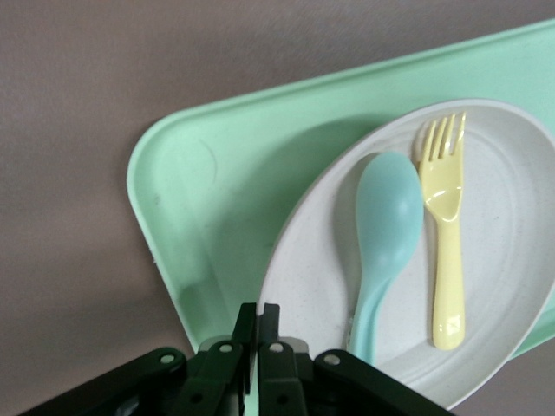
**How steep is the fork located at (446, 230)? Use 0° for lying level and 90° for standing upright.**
0°

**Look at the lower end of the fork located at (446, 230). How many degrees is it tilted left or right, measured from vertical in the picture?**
right by 3°

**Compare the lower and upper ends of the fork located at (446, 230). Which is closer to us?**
upper

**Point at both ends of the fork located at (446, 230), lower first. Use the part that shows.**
(452, 350) and (439, 115)

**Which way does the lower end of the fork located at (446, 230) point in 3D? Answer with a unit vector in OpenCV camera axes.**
(0.24, 0.90, 0.37)

